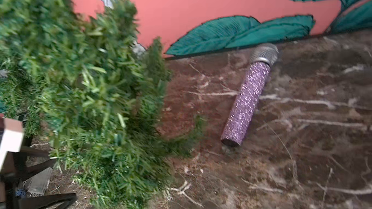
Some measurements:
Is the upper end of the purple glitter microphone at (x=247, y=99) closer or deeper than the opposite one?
deeper

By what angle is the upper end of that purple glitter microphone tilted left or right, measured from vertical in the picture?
21 degrees right

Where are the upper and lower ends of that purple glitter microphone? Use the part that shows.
(x=269, y=43) and (x=229, y=146)

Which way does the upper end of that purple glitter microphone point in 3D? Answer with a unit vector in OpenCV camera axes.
x=0.34, y=-0.80, z=0.49

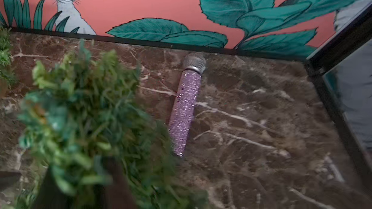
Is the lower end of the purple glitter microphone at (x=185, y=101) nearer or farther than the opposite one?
nearer

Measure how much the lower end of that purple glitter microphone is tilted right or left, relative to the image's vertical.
13 degrees left

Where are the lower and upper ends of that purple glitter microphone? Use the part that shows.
(x=173, y=153) and (x=197, y=52)

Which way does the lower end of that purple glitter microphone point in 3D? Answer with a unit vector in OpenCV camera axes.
x=-0.25, y=0.86, z=-0.44

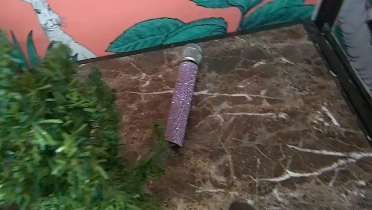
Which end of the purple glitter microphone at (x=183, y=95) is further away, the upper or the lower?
upper

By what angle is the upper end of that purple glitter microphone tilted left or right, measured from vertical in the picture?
12 degrees right

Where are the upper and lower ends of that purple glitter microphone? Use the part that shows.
(x=194, y=44) and (x=172, y=146)

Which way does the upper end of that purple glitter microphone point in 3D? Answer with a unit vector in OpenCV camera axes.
x=0.20, y=-0.87, z=0.46

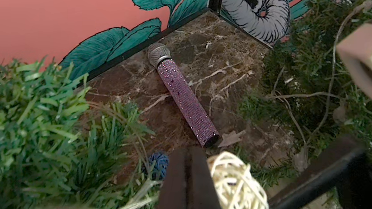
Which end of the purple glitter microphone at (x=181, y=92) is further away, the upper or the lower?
upper

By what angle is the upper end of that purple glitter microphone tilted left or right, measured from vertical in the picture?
30 degrees left

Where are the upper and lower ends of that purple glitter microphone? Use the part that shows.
(x=152, y=44) and (x=212, y=145)

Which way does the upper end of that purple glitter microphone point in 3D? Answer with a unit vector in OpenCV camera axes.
x=-0.49, y=-0.74, z=0.47

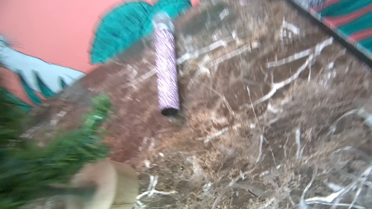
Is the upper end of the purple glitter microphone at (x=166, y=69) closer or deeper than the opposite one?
deeper

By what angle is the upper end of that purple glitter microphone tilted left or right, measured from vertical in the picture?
3 degrees left

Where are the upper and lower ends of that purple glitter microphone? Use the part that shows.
(x=163, y=12) and (x=169, y=115)

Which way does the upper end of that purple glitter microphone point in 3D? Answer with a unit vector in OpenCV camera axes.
x=-0.08, y=-0.85, z=0.52

